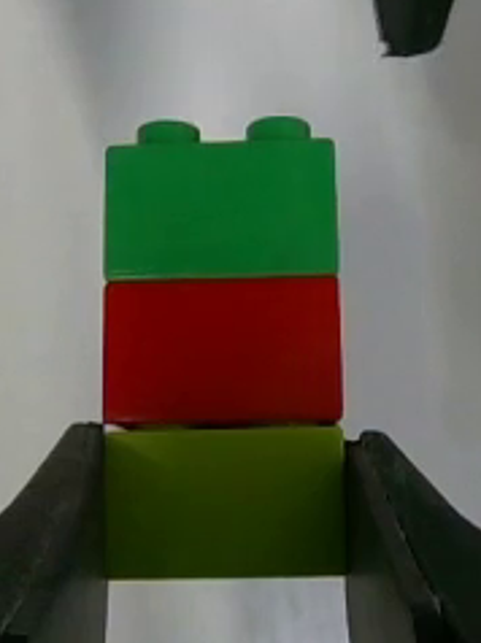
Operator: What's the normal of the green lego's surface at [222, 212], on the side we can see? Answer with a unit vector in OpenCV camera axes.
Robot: [-0.08, -0.15, -0.99]
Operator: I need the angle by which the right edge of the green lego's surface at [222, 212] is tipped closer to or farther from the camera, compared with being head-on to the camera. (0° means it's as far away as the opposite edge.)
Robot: closer by 6°
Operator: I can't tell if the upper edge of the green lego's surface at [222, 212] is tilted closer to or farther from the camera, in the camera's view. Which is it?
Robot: farther
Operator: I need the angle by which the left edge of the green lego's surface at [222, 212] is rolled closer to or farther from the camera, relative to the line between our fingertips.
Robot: farther by 4°
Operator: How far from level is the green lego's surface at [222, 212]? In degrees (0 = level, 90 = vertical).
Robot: 18°
